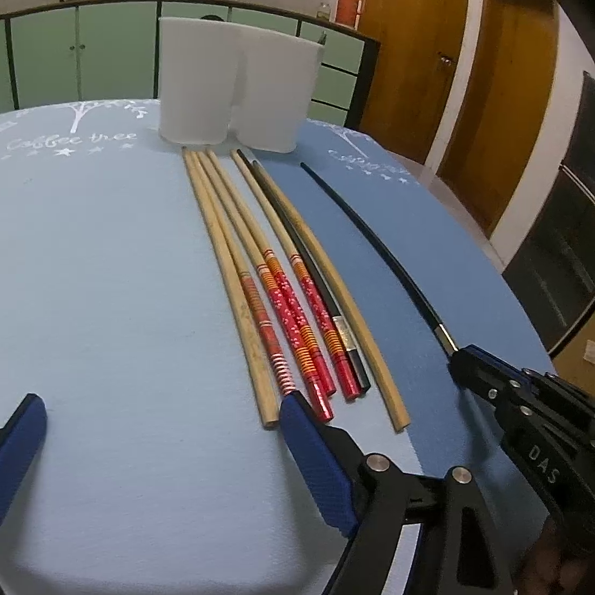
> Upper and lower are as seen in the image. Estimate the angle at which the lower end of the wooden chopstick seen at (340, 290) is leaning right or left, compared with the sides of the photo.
30° right
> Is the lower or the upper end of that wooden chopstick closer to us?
Lower
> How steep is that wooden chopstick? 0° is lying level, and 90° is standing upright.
1°
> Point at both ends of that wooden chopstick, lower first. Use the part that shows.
(405, 428) and (253, 163)
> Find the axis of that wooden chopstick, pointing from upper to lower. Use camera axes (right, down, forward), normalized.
(0.36, 0.73, -0.57)
